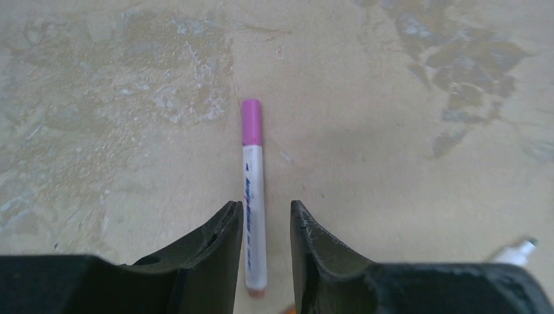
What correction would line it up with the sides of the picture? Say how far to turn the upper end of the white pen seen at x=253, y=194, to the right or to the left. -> Turn it 2 degrees right
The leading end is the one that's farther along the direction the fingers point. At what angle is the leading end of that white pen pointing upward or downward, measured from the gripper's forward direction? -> 36 degrees up
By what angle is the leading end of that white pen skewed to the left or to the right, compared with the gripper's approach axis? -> 3 degrees left
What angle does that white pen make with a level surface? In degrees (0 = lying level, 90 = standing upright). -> 0 degrees
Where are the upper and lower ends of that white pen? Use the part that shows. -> x=250, y=99 and x=257, y=297
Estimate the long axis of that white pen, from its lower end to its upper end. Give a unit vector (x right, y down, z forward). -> [-0.04, -0.99, 0.12]
